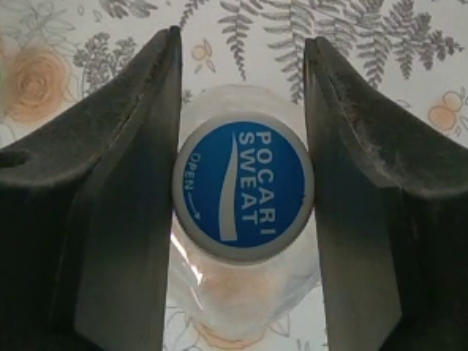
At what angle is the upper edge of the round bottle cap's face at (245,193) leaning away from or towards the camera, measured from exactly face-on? Away from the camera by 7°.
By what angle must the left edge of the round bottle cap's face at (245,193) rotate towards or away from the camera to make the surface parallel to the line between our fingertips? Turn it away from the camera by 1°.
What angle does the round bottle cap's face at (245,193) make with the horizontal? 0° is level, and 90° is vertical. 7°.
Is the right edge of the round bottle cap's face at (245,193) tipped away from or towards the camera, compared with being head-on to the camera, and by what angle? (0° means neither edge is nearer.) Away from the camera by 1°.
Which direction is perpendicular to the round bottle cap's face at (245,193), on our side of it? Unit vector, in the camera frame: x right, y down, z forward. x=-0.01, y=-0.15, z=-0.99
